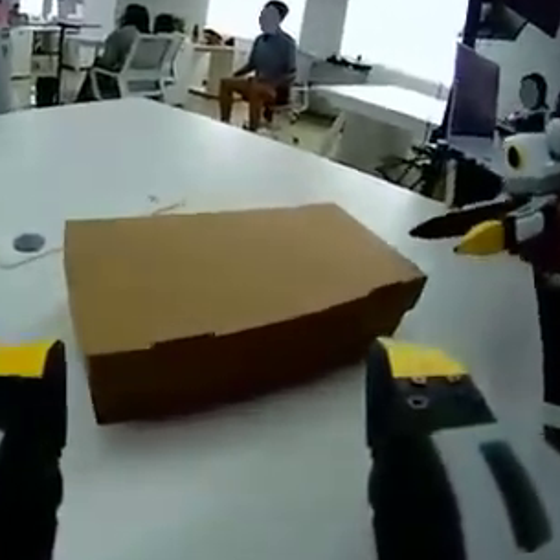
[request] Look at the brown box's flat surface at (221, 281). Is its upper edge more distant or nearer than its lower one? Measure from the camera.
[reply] more distant
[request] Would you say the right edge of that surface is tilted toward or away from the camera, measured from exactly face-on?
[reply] away from the camera
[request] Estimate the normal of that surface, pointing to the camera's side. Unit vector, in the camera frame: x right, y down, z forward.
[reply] (0.22, -0.78, -0.59)
